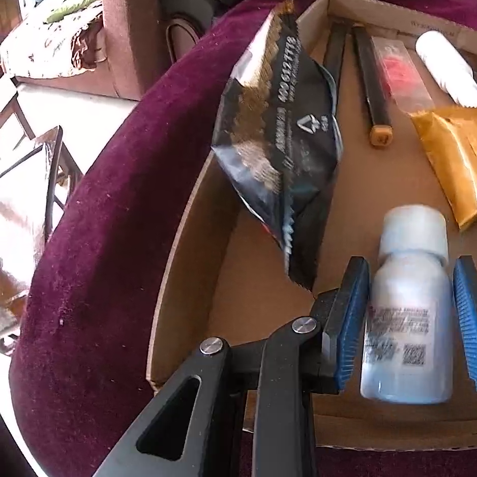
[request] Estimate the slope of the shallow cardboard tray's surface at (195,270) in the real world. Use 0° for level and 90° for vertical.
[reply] 78°.
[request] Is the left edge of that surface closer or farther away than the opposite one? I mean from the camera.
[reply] Closer.
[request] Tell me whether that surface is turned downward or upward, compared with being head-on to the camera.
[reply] Down.
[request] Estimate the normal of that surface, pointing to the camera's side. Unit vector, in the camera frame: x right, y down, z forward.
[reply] x=0.90, y=0.11, z=-0.42
